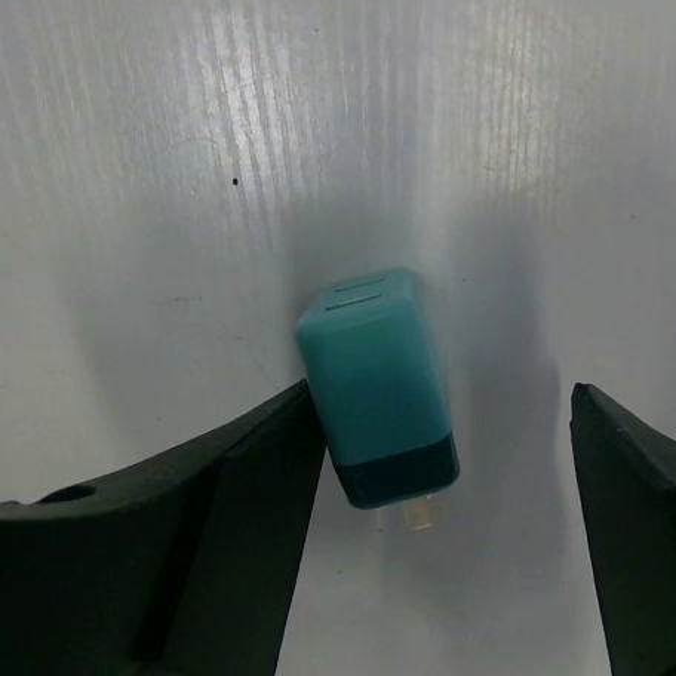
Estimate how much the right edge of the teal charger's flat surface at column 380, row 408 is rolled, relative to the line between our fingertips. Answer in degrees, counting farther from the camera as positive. 6
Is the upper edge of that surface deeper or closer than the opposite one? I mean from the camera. closer
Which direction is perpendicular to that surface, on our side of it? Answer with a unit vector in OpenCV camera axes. x=-0.12, y=0.26, z=-0.96
